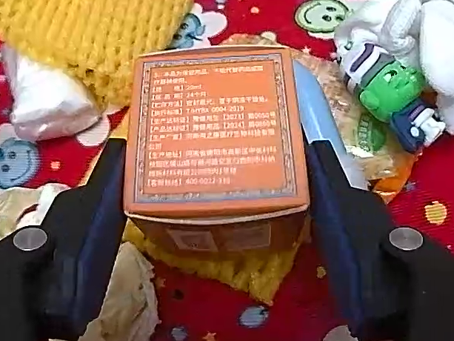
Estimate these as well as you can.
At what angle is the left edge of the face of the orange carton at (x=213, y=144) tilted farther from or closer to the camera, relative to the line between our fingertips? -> 6 degrees farther.
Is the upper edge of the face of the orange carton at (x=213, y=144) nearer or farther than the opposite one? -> Farther.
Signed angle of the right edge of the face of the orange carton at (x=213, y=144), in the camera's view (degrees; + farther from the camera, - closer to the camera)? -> -7
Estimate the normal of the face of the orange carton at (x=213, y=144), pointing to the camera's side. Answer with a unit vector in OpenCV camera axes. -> (-0.09, -0.35, -0.93)
